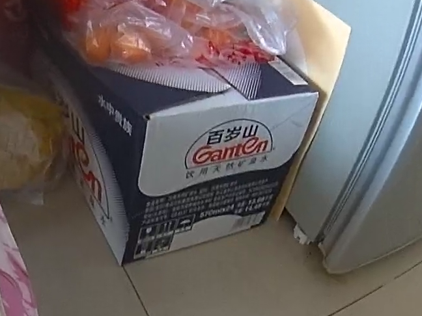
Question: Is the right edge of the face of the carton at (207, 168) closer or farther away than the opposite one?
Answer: Farther away

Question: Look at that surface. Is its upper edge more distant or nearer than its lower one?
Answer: Nearer

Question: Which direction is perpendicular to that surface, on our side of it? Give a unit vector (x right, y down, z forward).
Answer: [0.50, 0.65, -0.57]

